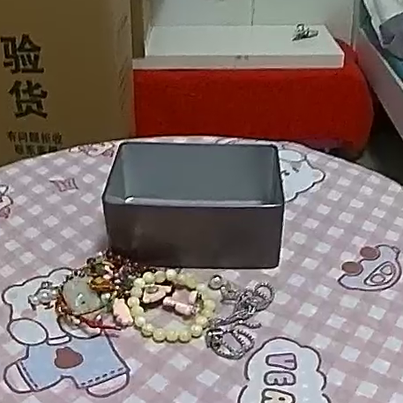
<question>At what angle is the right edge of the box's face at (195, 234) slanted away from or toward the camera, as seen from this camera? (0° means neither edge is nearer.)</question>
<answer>4° toward.</answer>
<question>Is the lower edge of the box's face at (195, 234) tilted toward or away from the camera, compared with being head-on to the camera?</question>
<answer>Away.</answer>
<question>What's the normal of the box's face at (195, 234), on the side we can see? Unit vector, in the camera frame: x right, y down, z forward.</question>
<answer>x=-0.04, y=0.59, z=-0.81</answer>
